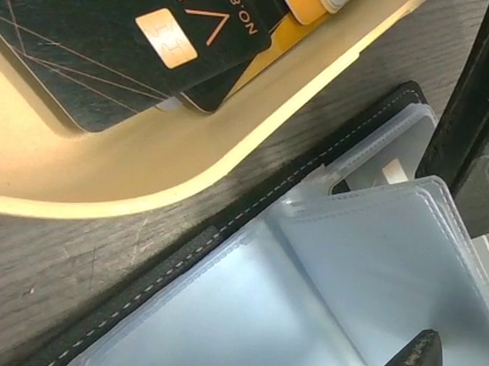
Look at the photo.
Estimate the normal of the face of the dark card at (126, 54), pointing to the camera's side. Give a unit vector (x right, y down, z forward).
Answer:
x=0.50, y=-0.14, z=-0.85
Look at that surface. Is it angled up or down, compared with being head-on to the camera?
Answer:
Up.
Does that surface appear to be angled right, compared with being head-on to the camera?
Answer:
Yep.
